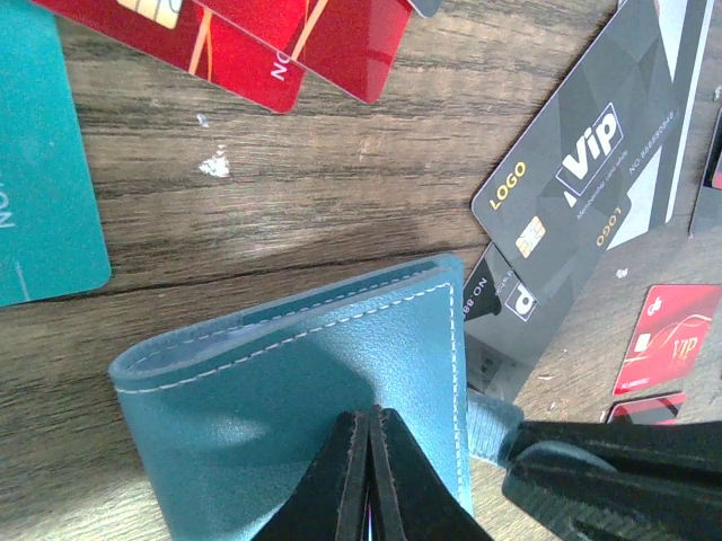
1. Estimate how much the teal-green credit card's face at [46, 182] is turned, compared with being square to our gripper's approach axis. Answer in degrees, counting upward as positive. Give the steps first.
Normal (right, down, forward): [0.54, 0.30, -0.79]
Fingers: [0.01, -0.41, 0.91]
Result: 3
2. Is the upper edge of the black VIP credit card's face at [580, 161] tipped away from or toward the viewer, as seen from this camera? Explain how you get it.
Normal (right, down, forward): [0.52, 0.30, -0.80]
Result: toward
